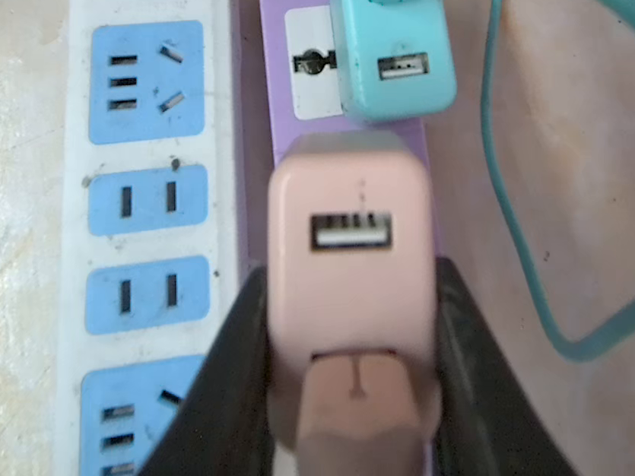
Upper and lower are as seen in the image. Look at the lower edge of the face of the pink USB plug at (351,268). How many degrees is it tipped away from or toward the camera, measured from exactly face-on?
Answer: Away from the camera by 16 degrees.
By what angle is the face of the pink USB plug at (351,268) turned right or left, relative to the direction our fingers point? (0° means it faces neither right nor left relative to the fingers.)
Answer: Right by 1 degree.
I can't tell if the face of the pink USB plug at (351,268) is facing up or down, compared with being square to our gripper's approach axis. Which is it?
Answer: Up.
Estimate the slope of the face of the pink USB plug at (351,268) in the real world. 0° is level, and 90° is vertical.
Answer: 8 degrees.
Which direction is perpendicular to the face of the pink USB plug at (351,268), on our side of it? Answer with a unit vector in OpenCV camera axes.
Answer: (-0.04, 0.23, -0.97)
